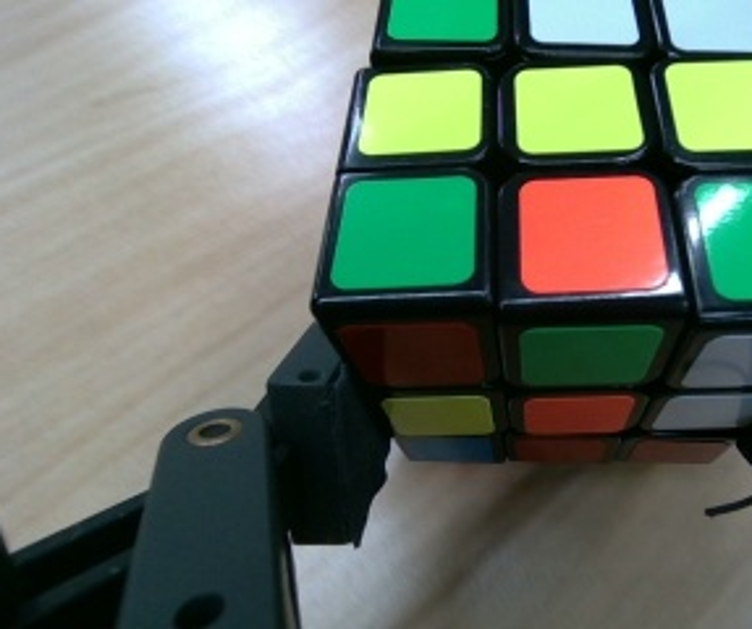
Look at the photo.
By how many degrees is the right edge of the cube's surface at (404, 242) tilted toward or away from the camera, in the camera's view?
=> toward by 12 degrees
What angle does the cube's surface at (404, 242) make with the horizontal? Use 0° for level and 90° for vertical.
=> 3 degrees
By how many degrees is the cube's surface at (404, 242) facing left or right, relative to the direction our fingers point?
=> left by 3 degrees
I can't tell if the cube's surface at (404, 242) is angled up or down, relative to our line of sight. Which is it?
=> up
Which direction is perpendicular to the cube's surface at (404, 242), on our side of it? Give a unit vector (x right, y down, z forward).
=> [-0.23, -0.42, -0.88]
